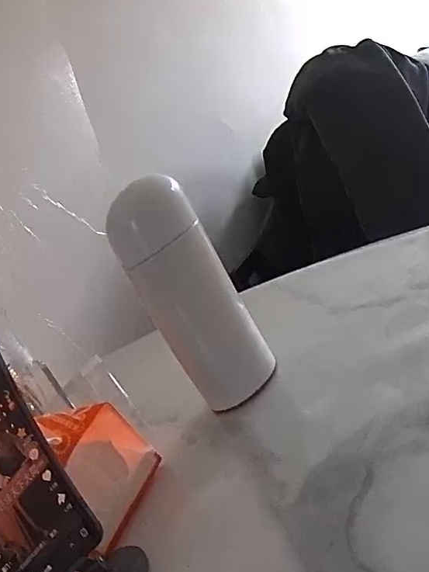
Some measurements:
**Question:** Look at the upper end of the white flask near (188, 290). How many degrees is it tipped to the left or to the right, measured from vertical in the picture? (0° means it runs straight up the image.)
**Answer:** to the left by 29°

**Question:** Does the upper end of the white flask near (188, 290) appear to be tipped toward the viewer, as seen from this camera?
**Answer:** yes

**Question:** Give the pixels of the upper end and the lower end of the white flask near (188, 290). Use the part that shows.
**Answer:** (133, 181) and (252, 397)

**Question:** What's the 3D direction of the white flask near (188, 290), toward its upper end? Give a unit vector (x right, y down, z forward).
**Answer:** [-0.50, -0.83, -0.23]

